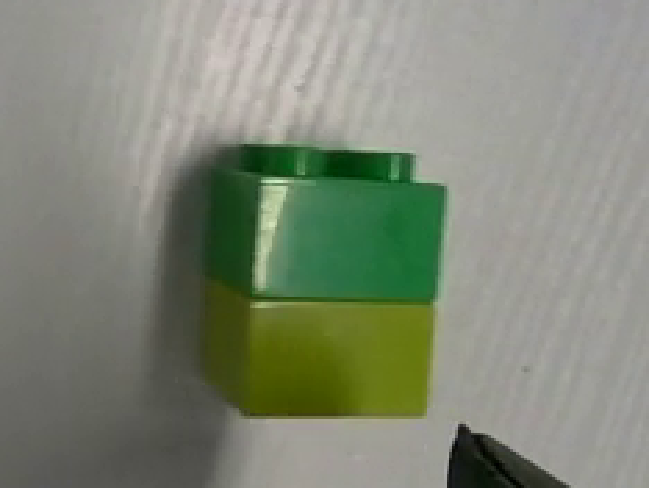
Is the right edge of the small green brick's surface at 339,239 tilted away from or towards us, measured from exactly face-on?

away

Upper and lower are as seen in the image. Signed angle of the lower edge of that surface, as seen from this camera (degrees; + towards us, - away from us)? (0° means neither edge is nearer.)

-5

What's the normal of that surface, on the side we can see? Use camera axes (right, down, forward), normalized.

[0.35, 0.09, -0.93]

